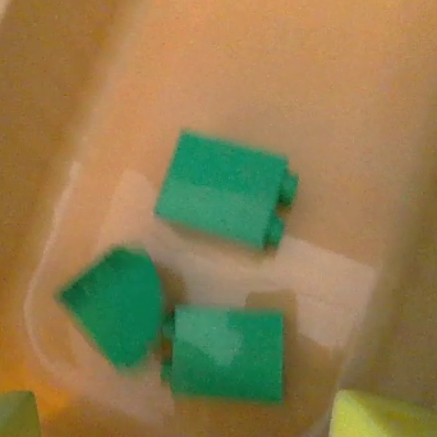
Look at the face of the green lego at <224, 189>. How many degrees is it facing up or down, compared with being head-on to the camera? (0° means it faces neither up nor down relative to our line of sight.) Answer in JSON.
{"direction": "up", "degrees": 12}
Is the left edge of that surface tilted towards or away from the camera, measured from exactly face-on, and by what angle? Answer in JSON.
{"direction": "away", "degrees": 6}
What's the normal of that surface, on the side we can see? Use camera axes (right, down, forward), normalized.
x=-0.11, y=-0.16, z=-0.98
